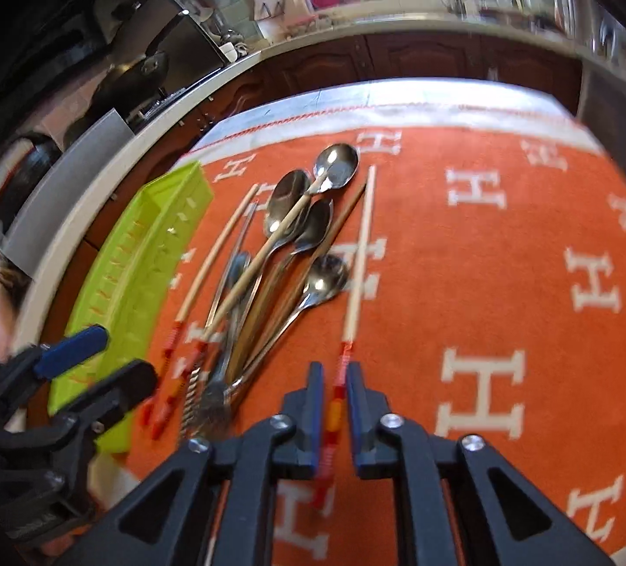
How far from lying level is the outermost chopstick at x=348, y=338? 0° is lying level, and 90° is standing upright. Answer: 0°
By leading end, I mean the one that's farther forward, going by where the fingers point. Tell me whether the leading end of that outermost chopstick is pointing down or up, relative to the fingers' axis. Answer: up
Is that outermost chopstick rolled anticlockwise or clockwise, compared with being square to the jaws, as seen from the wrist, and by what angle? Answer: clockwise by 13°
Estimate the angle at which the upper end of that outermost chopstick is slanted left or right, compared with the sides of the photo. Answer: right by 9°
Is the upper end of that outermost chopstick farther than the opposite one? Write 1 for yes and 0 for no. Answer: 1
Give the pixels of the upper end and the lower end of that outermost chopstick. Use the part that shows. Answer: x=373, y=165 and x=316, y=508
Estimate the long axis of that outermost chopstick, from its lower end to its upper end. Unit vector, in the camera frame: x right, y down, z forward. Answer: (0.21, -0.86, 0.46)
